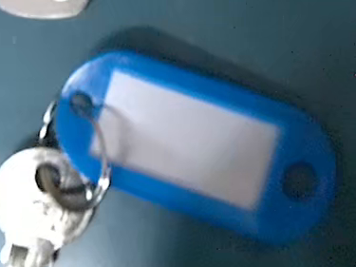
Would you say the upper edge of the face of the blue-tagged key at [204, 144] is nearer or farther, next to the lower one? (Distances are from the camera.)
nearer

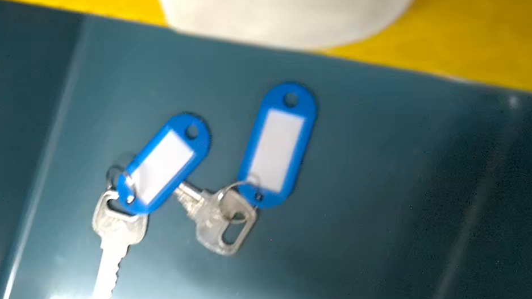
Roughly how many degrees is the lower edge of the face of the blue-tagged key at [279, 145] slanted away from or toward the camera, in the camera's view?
toward the camera by 5 degrees

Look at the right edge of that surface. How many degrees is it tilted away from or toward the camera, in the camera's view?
away from the camera by 2 degrees

